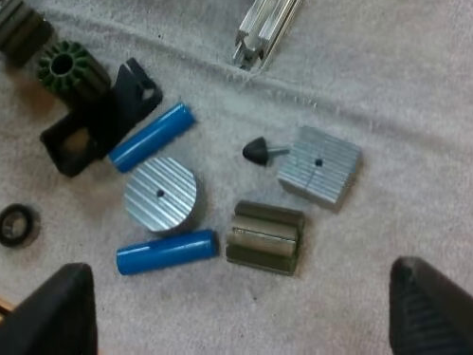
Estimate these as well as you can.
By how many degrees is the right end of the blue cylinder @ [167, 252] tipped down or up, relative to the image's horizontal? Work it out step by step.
Ends: right [216, 241]; left [117, 264]
Result: up by 14°
